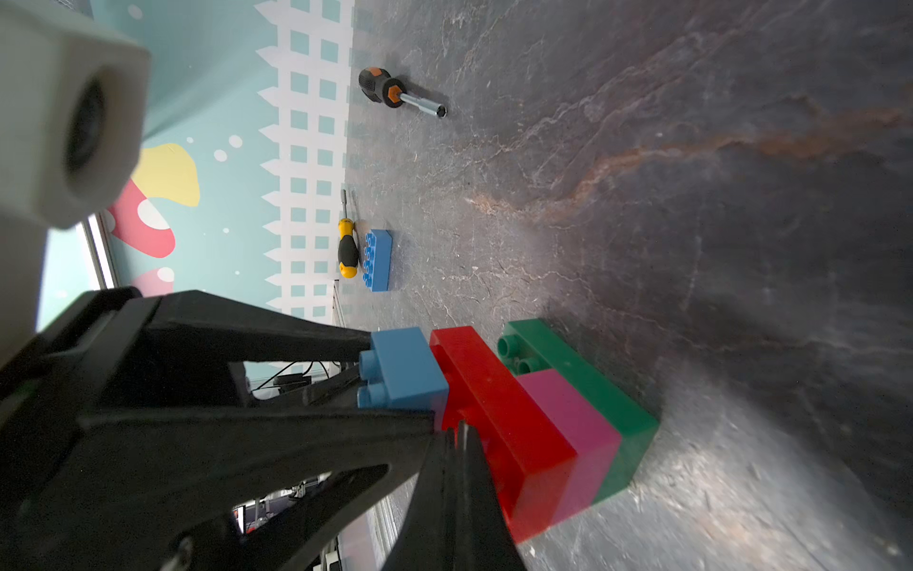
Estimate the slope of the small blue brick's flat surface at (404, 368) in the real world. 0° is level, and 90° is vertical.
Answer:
80°
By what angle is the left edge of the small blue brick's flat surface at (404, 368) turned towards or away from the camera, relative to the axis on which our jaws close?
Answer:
towards by 4°
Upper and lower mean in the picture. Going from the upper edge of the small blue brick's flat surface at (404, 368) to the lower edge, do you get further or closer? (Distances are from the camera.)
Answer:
closer
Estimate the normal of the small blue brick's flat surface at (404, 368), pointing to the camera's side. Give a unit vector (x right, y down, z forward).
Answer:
[0.08, -0.84, -0.54]
